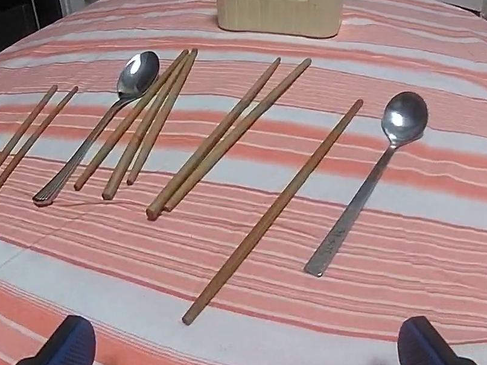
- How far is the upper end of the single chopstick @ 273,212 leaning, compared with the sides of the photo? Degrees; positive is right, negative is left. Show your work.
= Ends: upper 361,100; lower 184,323
Result: 39
